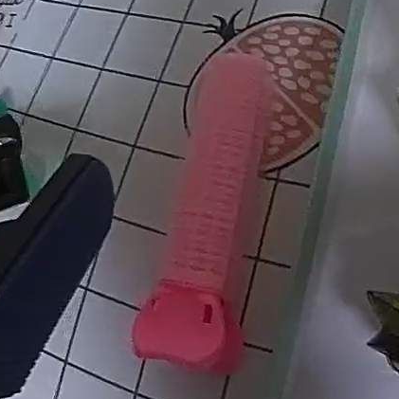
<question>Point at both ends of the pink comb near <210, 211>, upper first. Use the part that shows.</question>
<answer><244, 53> and <182, 367></answer>
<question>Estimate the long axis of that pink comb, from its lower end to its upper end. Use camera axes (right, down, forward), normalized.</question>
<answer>(0.21, -0.92, 0.32)</answer>
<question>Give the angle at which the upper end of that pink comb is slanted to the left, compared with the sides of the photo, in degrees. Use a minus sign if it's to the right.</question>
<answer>-11</answer>
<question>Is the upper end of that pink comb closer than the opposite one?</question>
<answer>No</answer>
